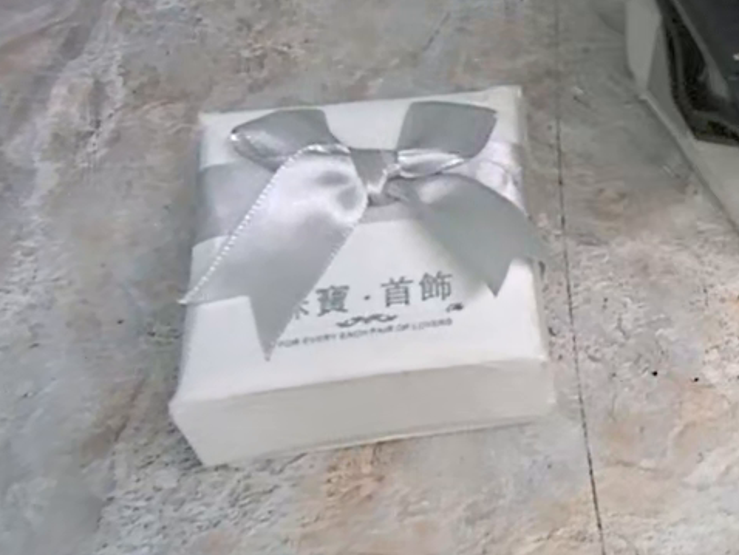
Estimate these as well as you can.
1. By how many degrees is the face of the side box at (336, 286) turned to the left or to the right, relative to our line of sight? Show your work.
Normal (right, down, forward): (-0.23, -0.41, -0.88)
Result: 16° left.
